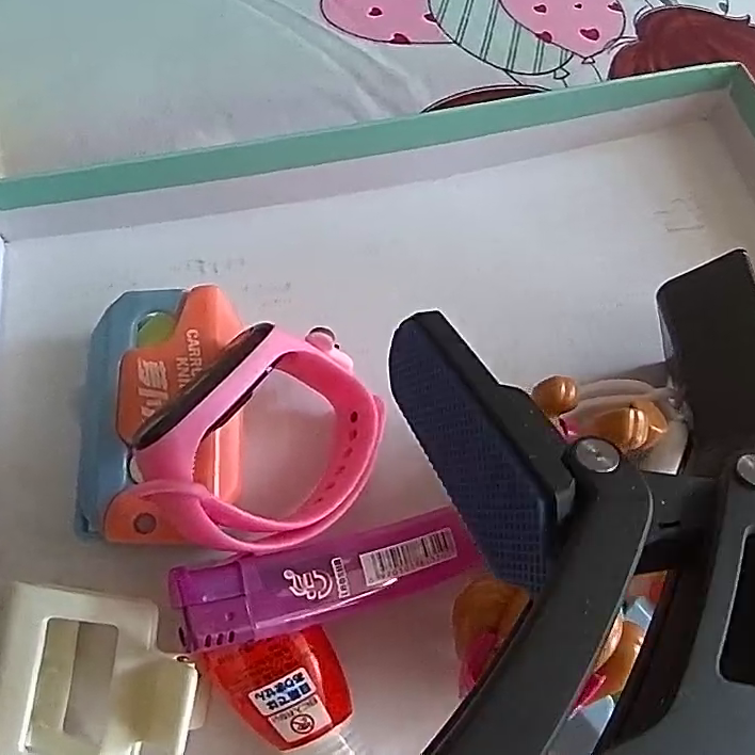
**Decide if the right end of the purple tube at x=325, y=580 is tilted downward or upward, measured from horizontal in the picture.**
Up.

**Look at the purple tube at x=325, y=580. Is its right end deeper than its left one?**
Yep.

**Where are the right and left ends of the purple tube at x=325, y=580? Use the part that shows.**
x=473, y=527 and x=173, y=616

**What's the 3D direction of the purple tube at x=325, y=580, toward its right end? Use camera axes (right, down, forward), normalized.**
[0.83, -0.16, 0.54]

